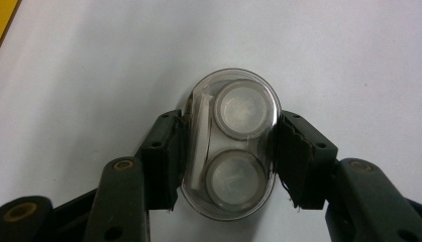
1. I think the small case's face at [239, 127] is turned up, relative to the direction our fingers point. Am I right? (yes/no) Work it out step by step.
Normal (right, down, forward): x=0.11, y=-0.06, z=-0.99
Fingers: x=-0.01, y=-0.30, z=0.95
Result: yes
